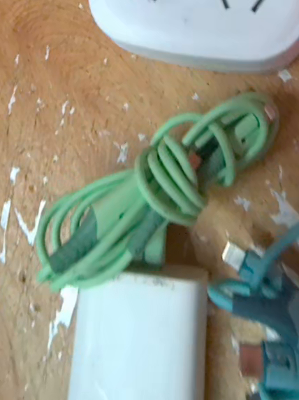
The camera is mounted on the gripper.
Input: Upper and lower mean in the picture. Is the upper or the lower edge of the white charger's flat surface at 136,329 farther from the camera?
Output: lower
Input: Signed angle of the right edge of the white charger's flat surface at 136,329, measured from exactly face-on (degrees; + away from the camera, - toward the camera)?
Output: -16
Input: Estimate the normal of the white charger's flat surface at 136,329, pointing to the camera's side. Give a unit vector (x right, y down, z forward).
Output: x=-0.25, y=0.07, z=-0.96
